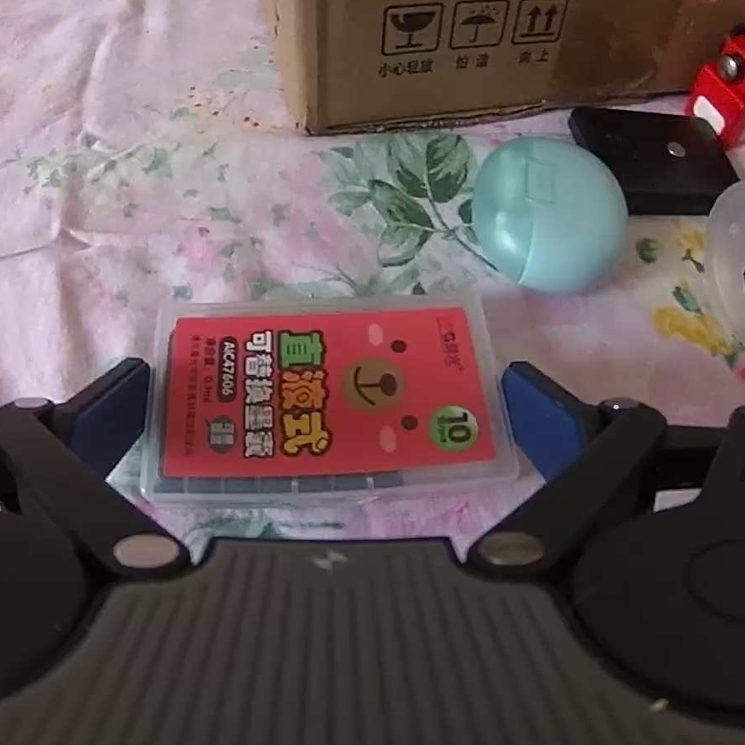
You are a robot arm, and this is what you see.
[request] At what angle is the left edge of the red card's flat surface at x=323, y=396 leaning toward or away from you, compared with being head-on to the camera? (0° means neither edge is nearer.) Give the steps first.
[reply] Normal (right, down, forward): (0.08, -0.42, -0.90)
Result: 1° toward
